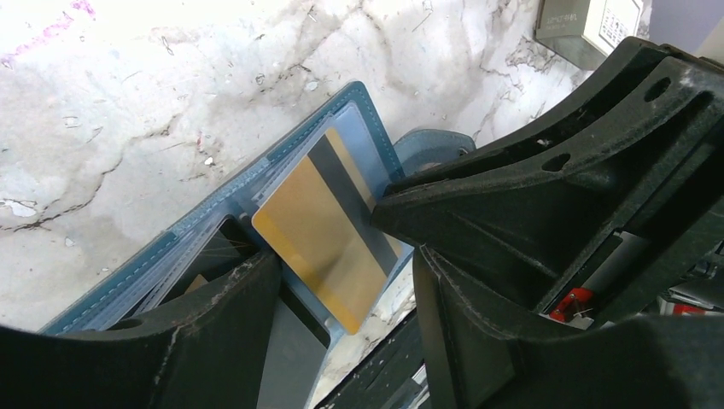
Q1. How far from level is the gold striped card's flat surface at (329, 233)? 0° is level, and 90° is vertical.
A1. 6°

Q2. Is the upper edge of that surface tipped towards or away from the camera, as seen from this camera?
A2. towards

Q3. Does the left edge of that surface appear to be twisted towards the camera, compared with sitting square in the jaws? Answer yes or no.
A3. yes

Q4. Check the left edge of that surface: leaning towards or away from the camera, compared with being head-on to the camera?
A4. towards

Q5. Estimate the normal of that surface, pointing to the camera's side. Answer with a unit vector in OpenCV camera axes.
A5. (0.73, 0.13, -0.67)

